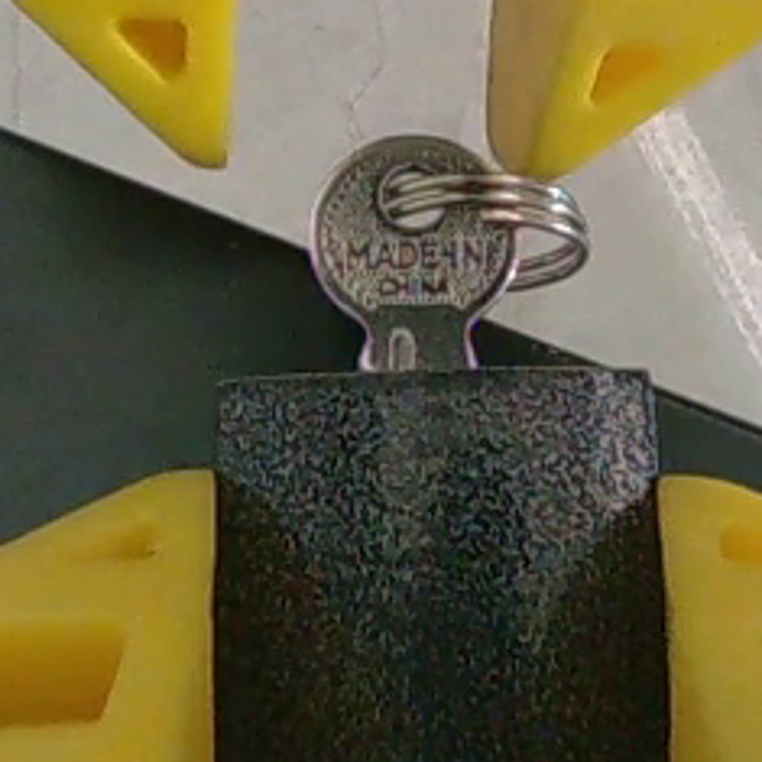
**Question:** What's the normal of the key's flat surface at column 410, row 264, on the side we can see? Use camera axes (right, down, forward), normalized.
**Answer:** [0.00, -0.23, -0.97]

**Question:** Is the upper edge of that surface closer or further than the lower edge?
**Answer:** further

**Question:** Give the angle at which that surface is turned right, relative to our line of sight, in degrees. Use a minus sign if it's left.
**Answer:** 1

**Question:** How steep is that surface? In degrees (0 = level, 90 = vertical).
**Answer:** 1°

